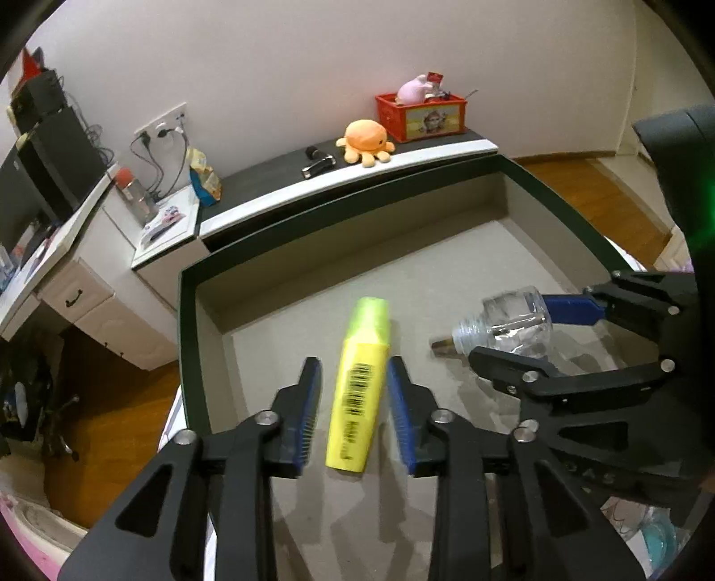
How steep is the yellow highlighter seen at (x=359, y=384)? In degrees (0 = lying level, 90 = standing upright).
4°

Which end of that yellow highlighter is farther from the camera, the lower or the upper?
the upper end

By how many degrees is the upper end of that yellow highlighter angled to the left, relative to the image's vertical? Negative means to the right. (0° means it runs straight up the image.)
-10

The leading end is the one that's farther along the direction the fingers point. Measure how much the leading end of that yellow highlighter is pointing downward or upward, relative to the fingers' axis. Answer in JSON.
{"direction": "up", "degrees": 46}

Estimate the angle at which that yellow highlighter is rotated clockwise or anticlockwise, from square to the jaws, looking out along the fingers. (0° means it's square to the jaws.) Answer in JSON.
{"direction": "clockwise", "degrees": 14}

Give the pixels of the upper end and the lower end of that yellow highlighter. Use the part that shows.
(x=374, y=297) and (x=344, y=470)

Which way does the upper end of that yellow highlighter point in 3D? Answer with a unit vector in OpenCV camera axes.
[0.16, -0.86, 0.49]

